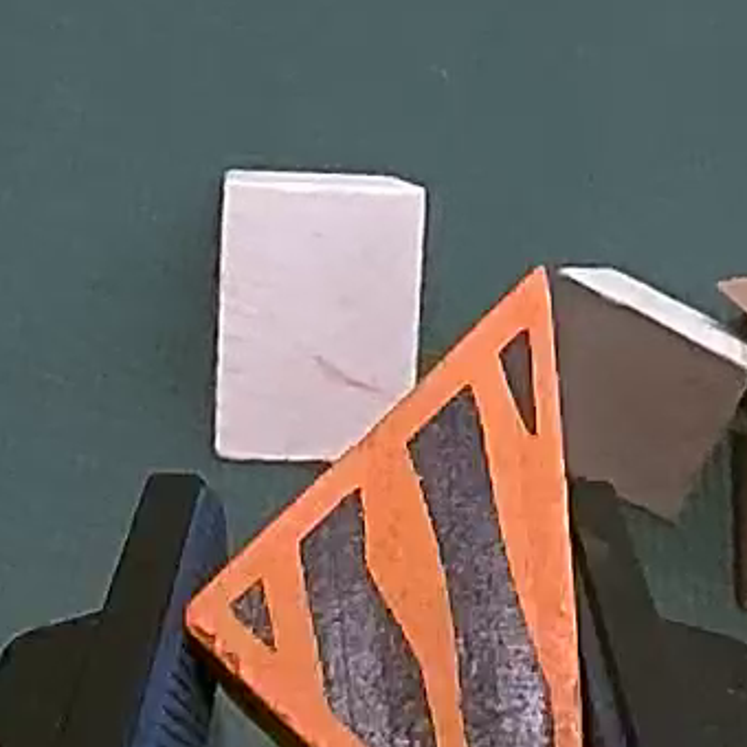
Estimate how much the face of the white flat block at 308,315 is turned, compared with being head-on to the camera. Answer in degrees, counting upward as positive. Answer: -8
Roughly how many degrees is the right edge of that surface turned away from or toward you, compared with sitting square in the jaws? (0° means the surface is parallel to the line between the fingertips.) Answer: 5° away
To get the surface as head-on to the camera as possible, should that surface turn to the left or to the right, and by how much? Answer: turn it 3° left
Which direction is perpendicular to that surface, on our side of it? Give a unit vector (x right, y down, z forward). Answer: x=0.11, y=0.18, z=-0.98
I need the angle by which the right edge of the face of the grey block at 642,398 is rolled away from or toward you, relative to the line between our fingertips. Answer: 28° toward
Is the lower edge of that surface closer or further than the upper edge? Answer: further
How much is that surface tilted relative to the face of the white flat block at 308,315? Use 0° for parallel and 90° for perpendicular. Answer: 49°
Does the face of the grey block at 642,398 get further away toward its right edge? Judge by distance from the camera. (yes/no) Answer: no
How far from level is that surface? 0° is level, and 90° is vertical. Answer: 87°
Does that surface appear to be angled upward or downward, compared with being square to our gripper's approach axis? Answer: down
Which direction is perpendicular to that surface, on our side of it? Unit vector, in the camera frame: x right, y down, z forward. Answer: x=-0.46, y=0.65, z=-0.60
